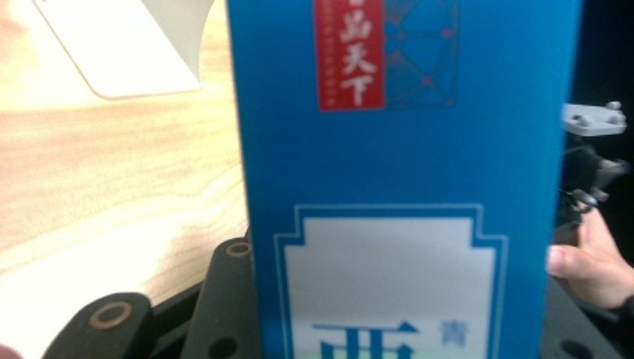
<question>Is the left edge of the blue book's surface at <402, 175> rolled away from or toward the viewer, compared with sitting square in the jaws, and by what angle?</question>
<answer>away by 8 degrees</answer>
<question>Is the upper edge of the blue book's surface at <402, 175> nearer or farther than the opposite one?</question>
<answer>nearer</answer>
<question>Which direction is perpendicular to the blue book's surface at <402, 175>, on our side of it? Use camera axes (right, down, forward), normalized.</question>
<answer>[-0.13, 0.23, -0.96]</answer>
